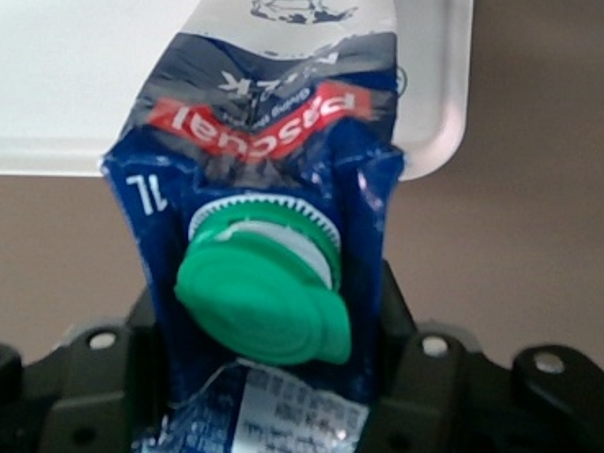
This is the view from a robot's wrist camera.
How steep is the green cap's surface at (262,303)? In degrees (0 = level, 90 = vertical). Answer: 8°
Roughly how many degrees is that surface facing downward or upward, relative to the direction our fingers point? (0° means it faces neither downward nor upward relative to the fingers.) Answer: 16° downward
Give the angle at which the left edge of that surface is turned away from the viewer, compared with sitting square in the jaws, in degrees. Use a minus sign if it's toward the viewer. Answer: 13
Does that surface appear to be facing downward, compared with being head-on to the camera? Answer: Yes
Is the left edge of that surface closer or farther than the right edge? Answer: Farther
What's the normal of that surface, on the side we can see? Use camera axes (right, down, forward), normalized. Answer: (-0.23, 0.59, -0.77)
